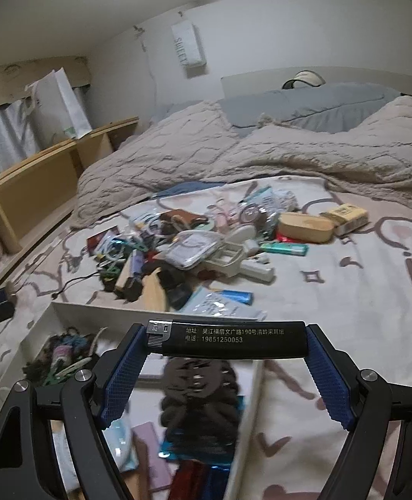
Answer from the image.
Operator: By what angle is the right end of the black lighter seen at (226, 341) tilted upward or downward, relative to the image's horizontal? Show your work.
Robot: Ends: right (307, 340); left (146, 337)
Result: Down by 1 deg
